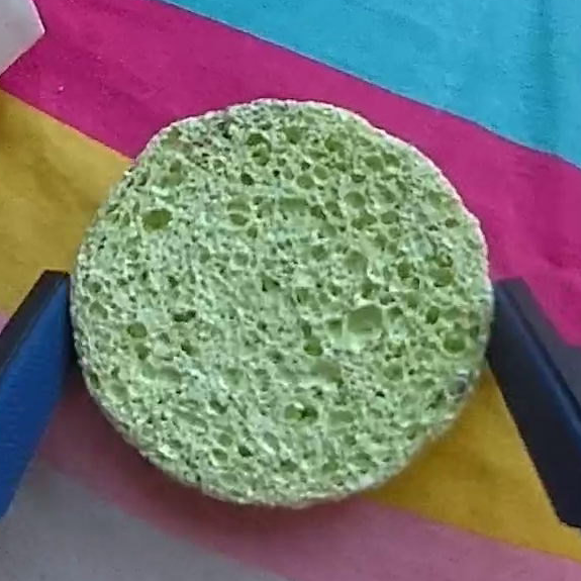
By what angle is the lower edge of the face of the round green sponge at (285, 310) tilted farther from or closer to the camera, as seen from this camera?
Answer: Closer to the camera by 10 deg
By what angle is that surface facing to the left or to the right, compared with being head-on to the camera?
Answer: To the right by 1 deg
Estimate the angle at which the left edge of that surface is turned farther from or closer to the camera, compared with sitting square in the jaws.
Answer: Closer to the camera by 1 deg
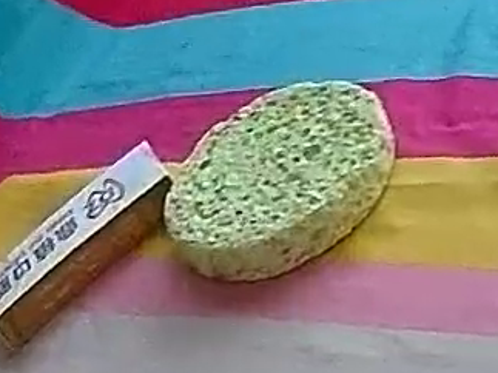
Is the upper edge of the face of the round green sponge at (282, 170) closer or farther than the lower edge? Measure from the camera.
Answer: Farther
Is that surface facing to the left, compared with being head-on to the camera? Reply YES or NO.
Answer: YES
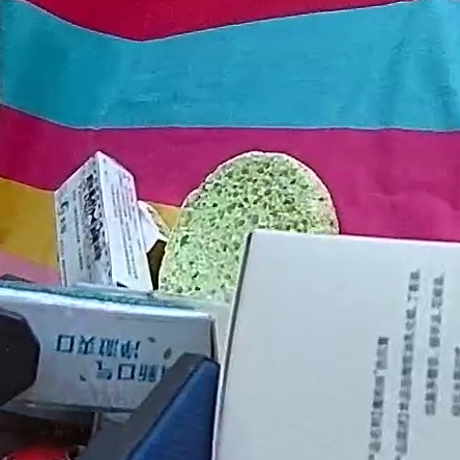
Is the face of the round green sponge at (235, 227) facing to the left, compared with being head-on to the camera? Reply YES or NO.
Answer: YES
